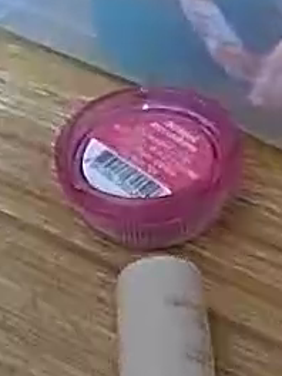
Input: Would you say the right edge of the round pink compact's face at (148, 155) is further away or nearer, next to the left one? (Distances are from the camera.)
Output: Nearer.
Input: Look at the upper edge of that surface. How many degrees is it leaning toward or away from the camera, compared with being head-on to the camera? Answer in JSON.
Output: {"direction": "away", "degrees": 44}
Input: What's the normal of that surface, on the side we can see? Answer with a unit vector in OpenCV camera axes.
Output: x=-0.14, y=-0.66, z=-0.74
